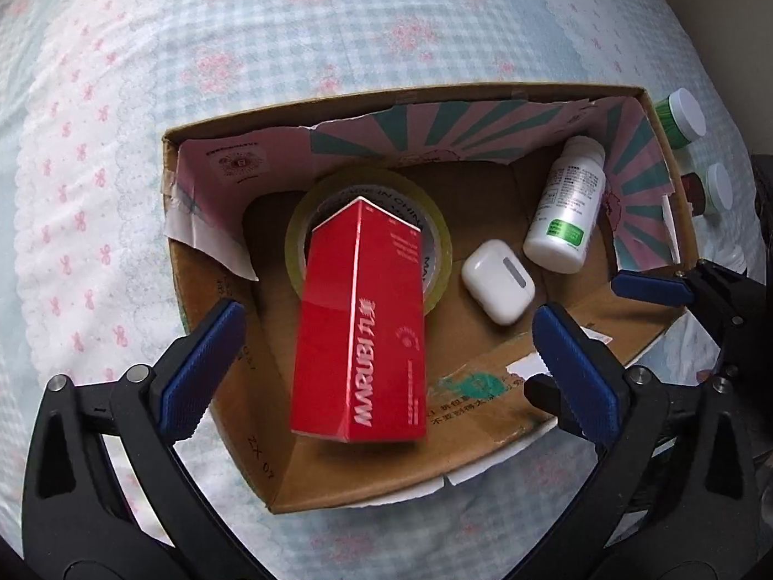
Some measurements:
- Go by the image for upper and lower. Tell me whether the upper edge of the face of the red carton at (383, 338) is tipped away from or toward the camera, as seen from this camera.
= Away
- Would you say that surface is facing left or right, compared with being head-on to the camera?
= Right
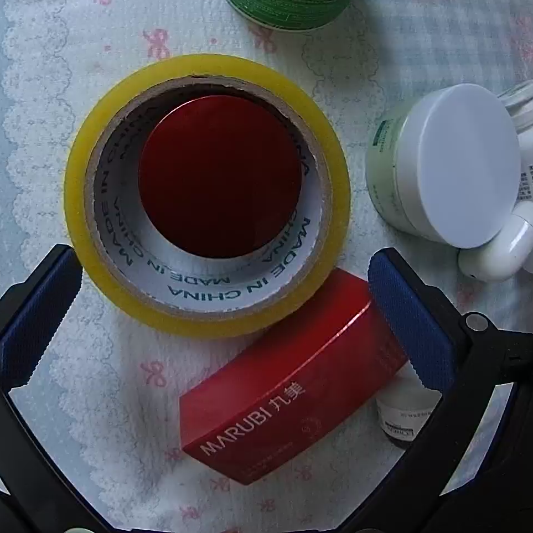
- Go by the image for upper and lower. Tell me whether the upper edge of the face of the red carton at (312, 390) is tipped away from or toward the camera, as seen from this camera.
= Toward
